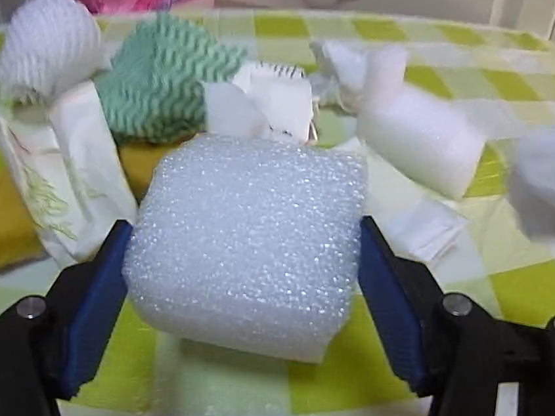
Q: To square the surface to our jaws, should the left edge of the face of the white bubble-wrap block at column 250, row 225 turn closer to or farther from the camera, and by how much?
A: 0 degrees
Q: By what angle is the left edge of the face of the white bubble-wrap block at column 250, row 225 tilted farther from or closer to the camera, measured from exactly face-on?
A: 1 degree closer
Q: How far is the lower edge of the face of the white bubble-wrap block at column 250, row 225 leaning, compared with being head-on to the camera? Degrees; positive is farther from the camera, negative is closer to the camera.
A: -29
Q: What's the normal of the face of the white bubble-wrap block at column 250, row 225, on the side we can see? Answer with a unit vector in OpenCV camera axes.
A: x=0.07, y=-0.52, z=-0.85
